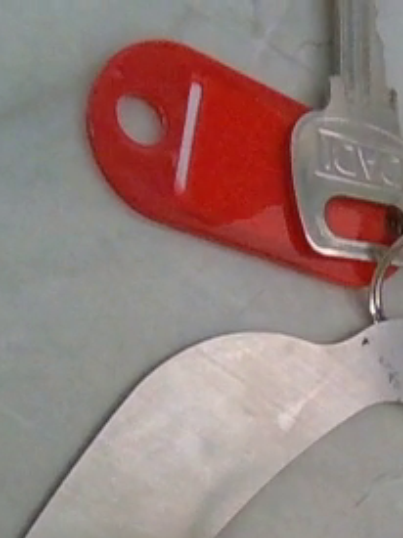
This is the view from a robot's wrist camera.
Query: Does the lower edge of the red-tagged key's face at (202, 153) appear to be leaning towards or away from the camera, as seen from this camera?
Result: towards
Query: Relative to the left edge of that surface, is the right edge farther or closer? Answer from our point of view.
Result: farther
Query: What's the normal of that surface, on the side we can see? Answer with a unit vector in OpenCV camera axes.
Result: x=0.39, y=-0.14, z=-0.91
